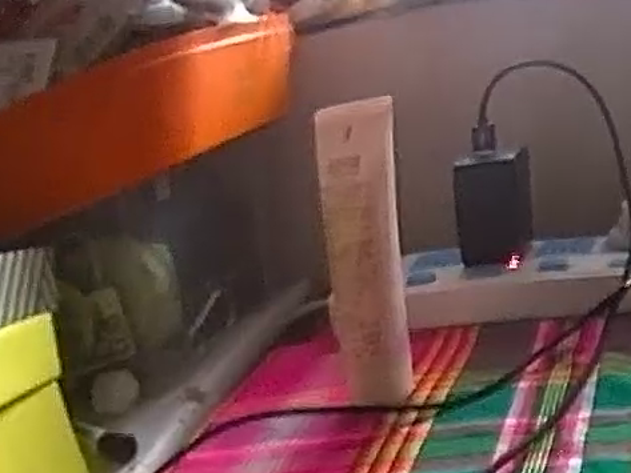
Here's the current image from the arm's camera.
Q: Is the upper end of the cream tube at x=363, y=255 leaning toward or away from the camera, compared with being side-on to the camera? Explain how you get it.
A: Ends: upper x=354, y=101; lower x=384, y=409
Axis, lower to upper (right, down, forward): [-0.18, -0.98, -0.12]
Result: Toward.
